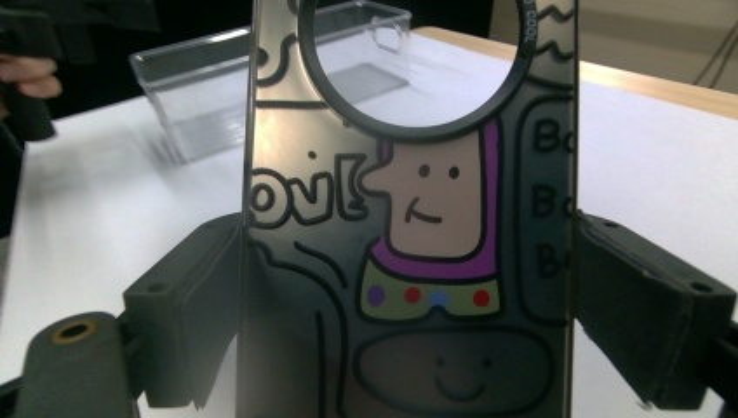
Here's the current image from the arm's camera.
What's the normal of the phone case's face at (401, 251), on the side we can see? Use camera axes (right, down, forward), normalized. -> [-0.04, -0.01, -1.00]
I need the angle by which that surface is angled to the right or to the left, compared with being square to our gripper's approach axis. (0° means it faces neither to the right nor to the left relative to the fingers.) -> left by 3 deg
